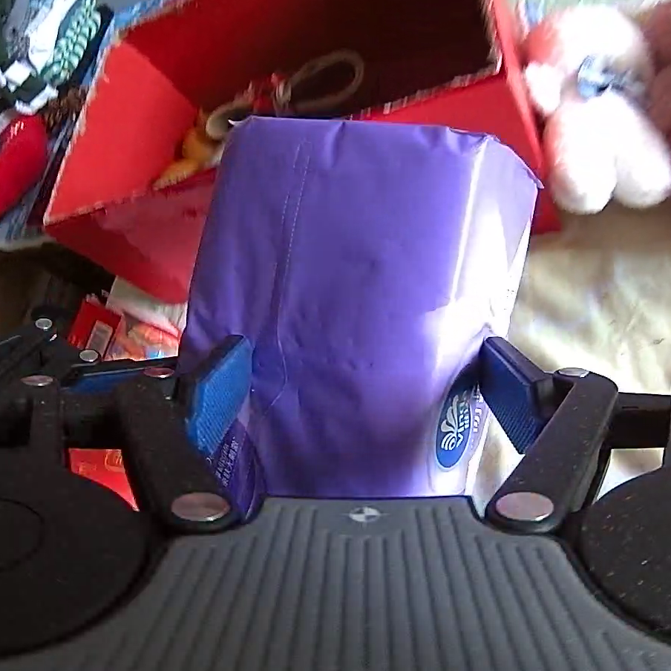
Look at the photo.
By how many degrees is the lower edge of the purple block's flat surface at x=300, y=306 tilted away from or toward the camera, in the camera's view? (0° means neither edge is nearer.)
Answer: 2 degrees away
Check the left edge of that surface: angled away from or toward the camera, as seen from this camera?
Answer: away
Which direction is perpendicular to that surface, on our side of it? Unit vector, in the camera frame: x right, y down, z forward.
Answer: x=-0.36, y=0.09, z=-0.93
